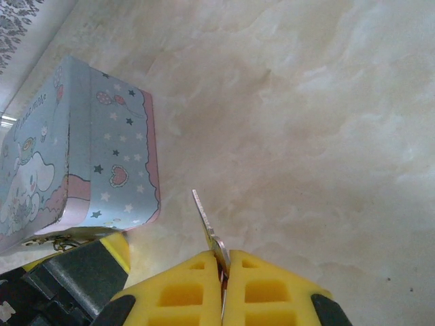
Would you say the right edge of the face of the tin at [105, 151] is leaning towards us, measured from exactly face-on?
nope
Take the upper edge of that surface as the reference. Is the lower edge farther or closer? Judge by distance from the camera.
closer
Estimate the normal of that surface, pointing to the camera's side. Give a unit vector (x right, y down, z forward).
[0.76, -0.35, -0.55]
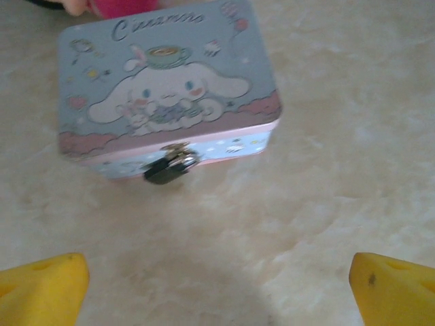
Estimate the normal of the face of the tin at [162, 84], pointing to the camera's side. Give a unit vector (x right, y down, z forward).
[-0.04, -0.29, -0.95]
